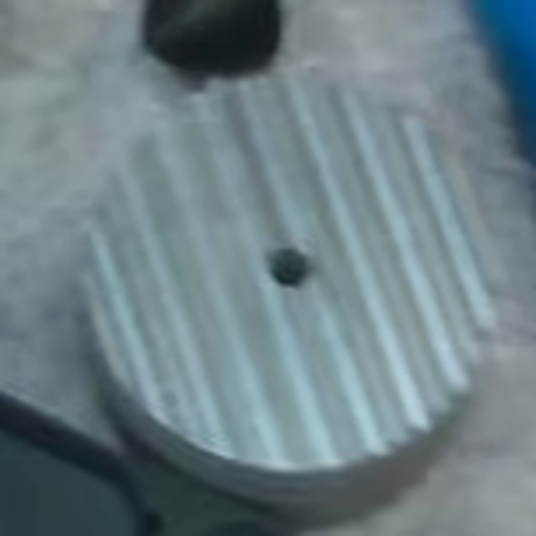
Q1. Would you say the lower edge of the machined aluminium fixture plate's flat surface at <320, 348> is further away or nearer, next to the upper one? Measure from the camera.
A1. Nearer

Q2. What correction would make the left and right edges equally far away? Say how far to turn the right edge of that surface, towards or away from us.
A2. Turn it away from us by 1°

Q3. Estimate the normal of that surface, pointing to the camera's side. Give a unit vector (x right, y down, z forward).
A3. [-0.04, -0.38, -0.93]

